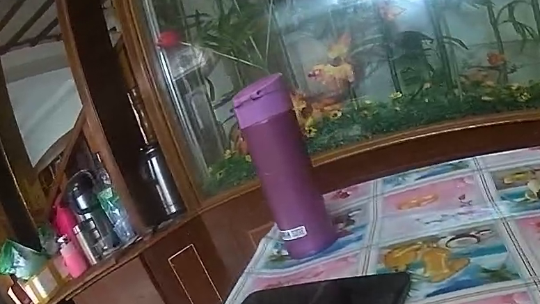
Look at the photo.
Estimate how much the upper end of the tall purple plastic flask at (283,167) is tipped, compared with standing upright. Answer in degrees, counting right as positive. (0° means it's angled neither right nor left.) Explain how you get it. Ends: upper (257,80); lower (313,254)
Axis, lower to upper (right, down, forward): (-0.34, -0.94, -0.07)
Up: (-0.36, -0.93, -0.08)
Result: 1
